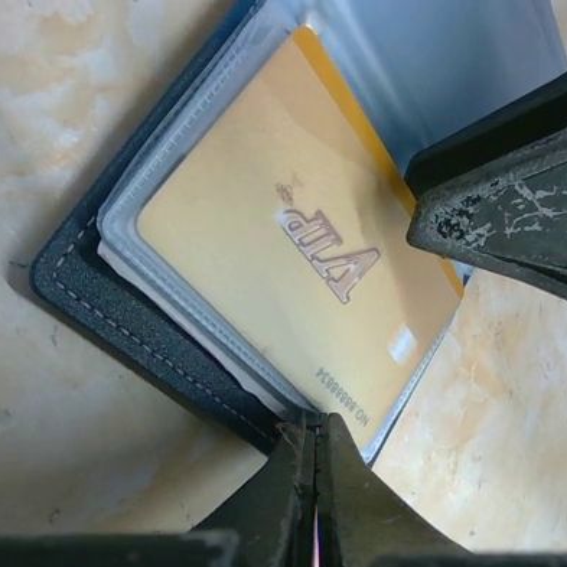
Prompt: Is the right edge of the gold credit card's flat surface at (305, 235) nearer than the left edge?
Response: No

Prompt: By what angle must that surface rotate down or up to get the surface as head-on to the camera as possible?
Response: Turn it 2° up

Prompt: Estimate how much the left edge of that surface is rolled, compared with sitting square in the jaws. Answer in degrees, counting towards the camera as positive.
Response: 38

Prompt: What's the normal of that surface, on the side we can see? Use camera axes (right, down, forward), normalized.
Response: x=0.58, y=0.08, z=-0.81

